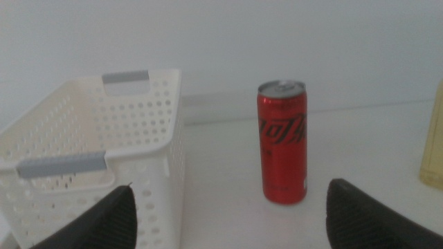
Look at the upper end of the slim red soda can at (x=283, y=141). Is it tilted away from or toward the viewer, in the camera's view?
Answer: toward
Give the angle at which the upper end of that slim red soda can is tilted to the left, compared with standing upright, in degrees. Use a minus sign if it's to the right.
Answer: 0
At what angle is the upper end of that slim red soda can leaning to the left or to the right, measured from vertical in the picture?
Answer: 2 degrees left
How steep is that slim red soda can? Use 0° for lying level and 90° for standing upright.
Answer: 84 degrees
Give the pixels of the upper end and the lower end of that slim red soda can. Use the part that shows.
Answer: (x=281, y=80) and (x=285, y=203)
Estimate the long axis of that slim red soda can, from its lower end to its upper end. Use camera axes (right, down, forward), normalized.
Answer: [-0.13, -0.85, -0.51]
